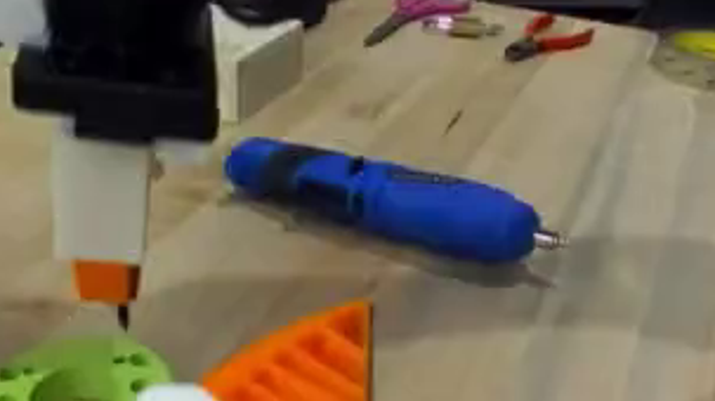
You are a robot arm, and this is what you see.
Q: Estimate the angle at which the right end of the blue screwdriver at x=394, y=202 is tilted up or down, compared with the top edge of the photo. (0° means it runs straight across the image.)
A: Down by 15°
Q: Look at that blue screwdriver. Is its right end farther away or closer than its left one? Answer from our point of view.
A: Closer
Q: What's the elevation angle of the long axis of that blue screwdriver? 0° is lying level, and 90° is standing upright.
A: 2°
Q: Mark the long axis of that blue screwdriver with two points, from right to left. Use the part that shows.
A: x=563, y=246 and x=227, y=159
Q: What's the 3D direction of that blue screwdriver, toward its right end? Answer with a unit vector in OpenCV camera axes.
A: x=0.89, y=0.23, z=-0.38
